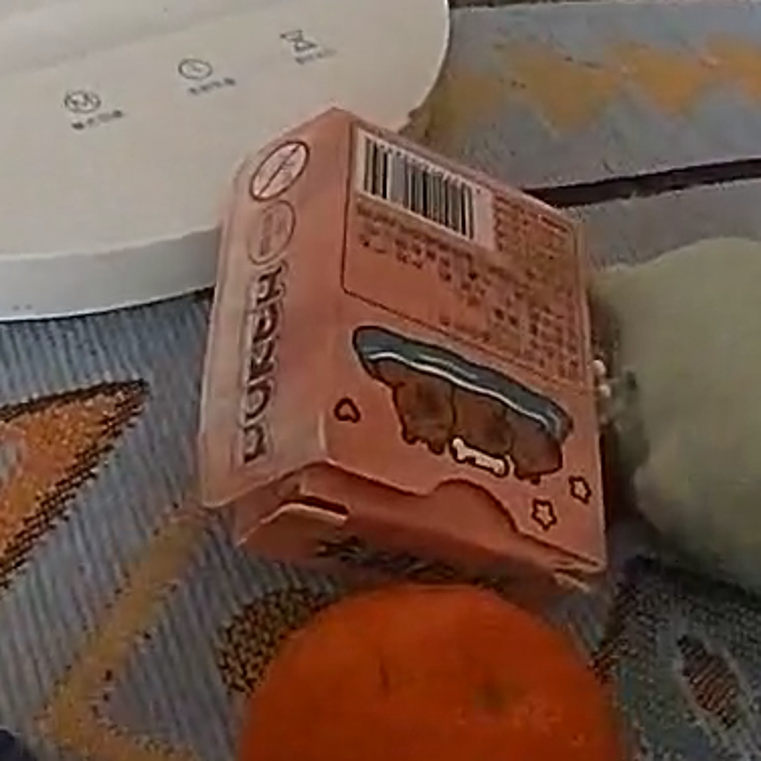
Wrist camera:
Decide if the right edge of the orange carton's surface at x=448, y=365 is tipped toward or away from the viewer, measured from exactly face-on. away
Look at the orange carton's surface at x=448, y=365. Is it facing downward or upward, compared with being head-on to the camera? up
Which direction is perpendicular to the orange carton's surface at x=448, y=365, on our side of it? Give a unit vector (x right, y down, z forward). (0.53, -0.48, -0.70)
